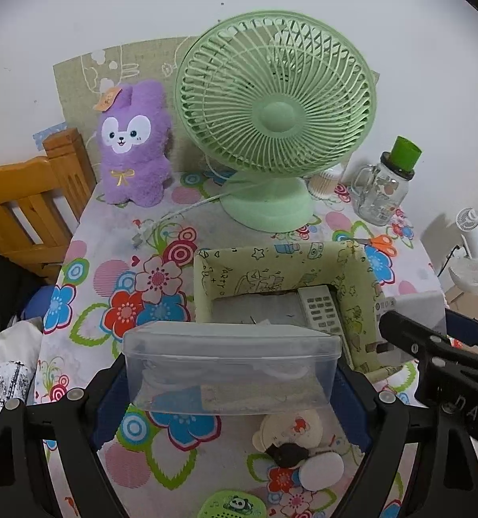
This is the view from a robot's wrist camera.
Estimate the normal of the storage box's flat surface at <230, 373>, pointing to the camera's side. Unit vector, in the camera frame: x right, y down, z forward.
(0.08, -0.05, -1.00)
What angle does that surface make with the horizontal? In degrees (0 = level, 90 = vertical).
33 degrees.
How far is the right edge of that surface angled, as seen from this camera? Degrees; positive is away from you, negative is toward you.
3
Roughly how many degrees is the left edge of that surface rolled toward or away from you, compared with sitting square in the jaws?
1 degree toward.
